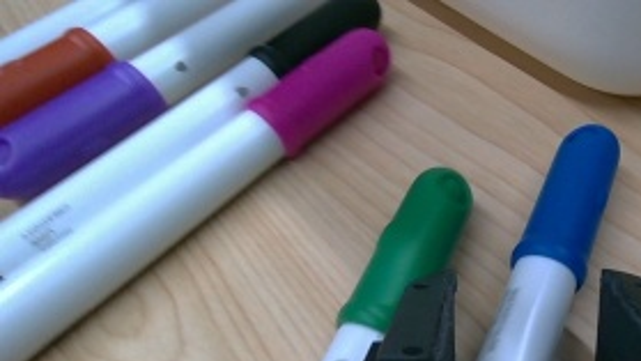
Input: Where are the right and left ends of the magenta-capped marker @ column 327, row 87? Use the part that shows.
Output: column 386, row 42 and column 269, row 133
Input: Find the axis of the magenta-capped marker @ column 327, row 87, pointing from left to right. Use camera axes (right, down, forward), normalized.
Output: [0.69, -0.63, 0.35]
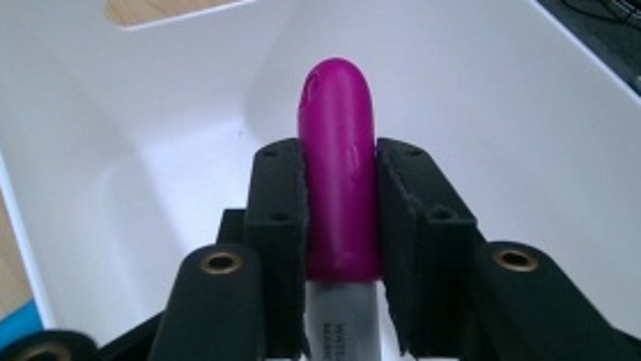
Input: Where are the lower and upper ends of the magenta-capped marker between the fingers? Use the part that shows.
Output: column 347, row 282 and column 337, row 58
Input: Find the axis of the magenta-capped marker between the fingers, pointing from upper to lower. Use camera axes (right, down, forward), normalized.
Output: [0.02, 0.95, -0.32]
